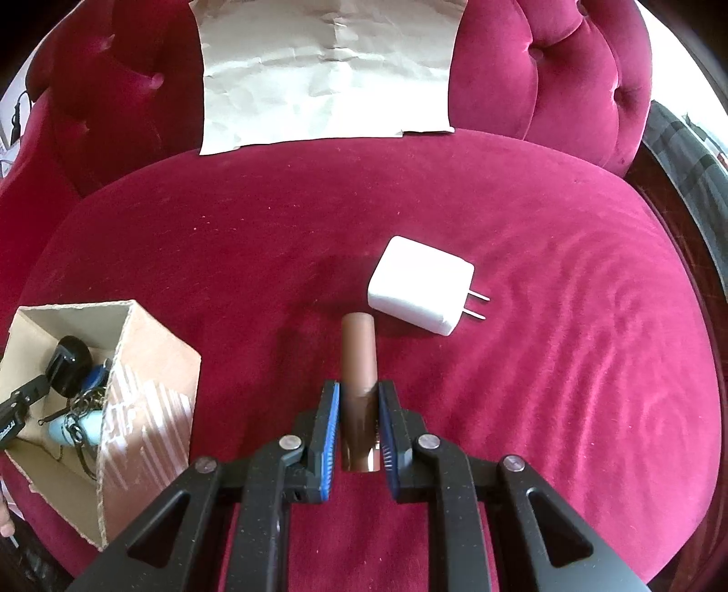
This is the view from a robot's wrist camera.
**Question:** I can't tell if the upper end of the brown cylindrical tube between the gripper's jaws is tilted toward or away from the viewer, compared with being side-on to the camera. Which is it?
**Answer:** Away.

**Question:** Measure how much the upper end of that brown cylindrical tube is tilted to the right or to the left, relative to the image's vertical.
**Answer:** Left by 1 deg.

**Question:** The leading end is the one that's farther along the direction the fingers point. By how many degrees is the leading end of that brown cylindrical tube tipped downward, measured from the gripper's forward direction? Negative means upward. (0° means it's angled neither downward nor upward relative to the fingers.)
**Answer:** -48

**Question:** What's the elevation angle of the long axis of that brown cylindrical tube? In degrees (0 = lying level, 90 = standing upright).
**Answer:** 2 deg.

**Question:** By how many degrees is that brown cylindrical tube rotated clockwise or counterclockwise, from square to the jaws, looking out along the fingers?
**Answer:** CCW by 1 deg.

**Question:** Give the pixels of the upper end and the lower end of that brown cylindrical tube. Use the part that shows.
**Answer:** x=357, y=312 and x=359, y=472

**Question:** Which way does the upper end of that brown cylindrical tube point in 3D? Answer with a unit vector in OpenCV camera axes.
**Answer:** [-0.02, -0.85, 0.52]

